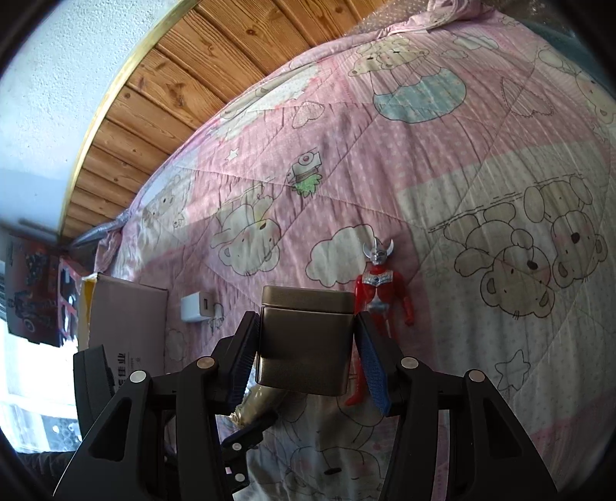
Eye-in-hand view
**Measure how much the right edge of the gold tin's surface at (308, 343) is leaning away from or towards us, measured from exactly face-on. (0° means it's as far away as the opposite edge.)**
7° towards

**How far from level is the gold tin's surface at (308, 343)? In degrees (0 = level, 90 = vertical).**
24°

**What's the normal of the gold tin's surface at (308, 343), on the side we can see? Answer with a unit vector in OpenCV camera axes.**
x=-0.11, y=-0.18, z=-0.98

